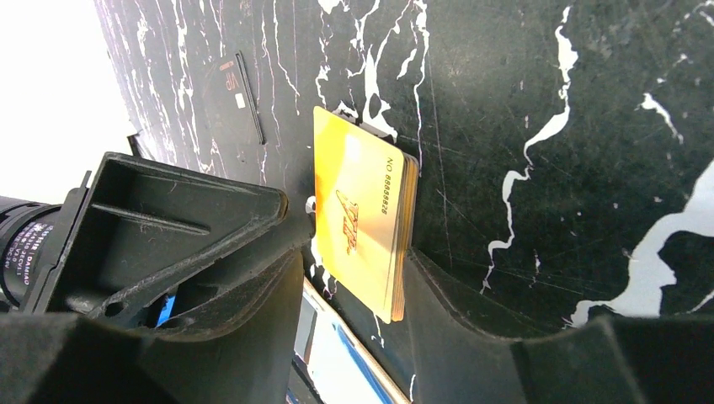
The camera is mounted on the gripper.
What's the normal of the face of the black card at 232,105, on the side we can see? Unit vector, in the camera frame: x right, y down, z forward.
x=-0.77, y=0.33, z=-0.55
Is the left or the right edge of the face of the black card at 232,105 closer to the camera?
right
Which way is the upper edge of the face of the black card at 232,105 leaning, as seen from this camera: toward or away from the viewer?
toward
